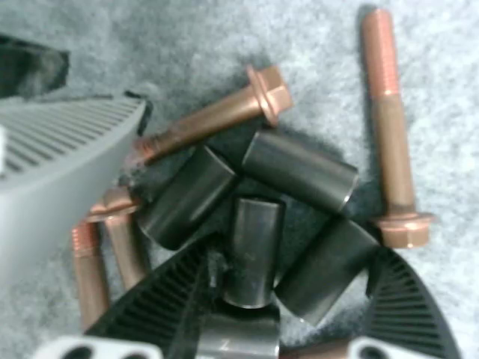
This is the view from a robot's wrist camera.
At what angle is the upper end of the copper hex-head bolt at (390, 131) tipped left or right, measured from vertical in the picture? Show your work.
Ends: upper (374, 10); lower (405, 247)
Result: 7° left
